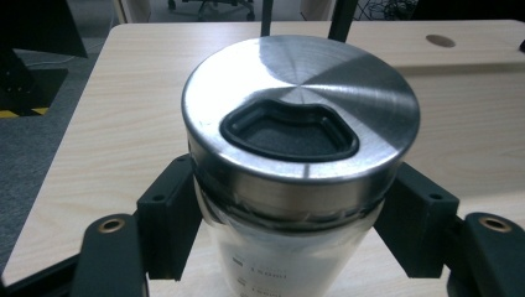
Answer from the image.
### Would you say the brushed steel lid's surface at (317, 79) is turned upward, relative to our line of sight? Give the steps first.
Normal (right, down, forward): [0.02, -0.63, -0.78]
Result: yes

